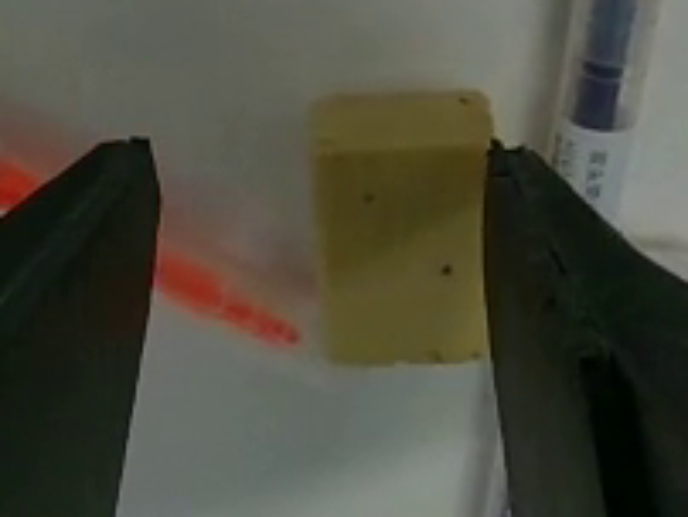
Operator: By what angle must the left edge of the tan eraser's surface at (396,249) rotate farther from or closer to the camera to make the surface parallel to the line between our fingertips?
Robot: Turn it 3° farther from the camera.
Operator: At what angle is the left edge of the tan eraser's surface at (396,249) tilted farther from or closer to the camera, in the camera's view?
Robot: 5° closer.
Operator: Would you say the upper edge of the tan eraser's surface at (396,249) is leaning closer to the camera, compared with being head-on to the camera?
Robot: Yes.
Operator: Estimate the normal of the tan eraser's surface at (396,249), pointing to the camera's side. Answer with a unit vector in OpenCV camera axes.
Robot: (0.04, 0.47, -0.88)
